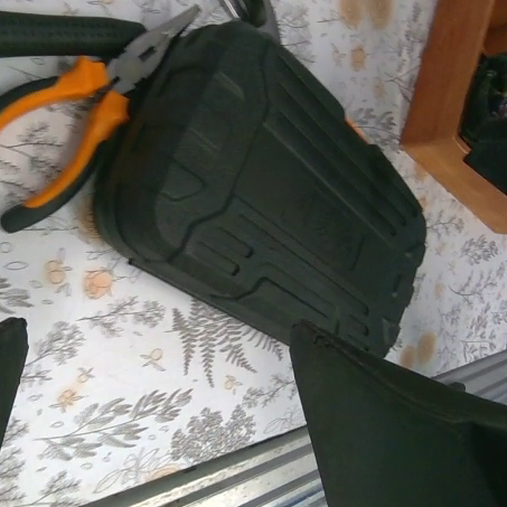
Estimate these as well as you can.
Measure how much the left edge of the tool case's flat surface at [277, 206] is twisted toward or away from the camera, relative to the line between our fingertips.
33° toward
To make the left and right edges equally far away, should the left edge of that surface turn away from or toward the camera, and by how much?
turn it 47° away from the camera
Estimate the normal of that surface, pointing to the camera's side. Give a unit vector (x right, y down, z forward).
(0.70, 0.09, -0.71)
